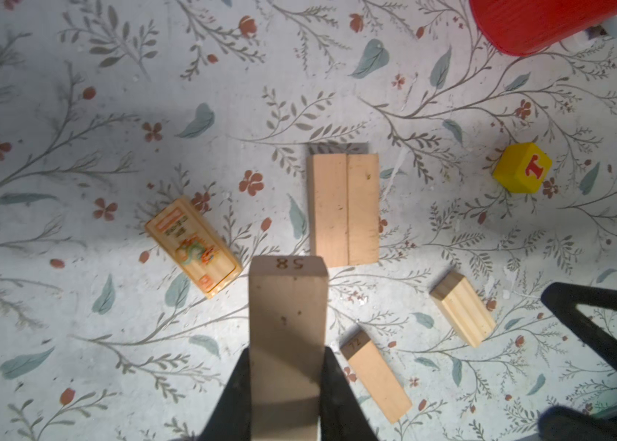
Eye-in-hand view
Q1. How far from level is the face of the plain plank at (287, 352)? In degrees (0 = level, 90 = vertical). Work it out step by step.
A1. Normal (right, down, forward): (0.11, 0.25, -0.96)
Up: (0.30, 0.13, -0.95)
Result: 13 deg

